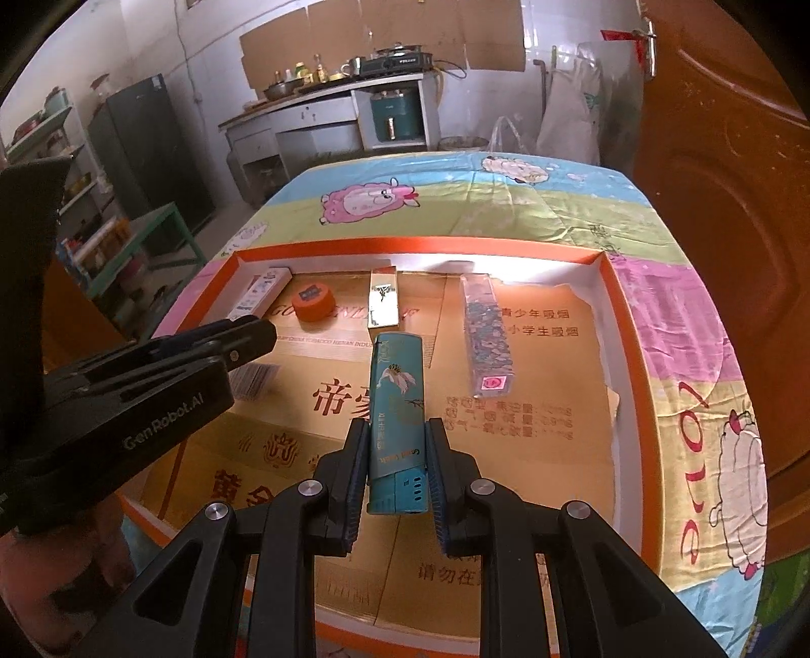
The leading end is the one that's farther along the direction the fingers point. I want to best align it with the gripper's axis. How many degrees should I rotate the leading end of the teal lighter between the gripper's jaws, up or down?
Turn it down by 40 degrees.

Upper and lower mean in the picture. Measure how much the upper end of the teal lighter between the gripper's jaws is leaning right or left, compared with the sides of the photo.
Left by 2 degrees.

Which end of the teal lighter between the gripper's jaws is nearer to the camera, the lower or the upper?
The lower end.

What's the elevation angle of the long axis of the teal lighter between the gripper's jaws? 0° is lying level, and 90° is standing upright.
4 degrees.

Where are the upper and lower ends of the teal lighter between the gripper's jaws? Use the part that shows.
(394, 331) and (400, 514)

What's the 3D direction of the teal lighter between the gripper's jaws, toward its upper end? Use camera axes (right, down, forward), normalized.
x=-0.04, y=-0.79, z=0.61

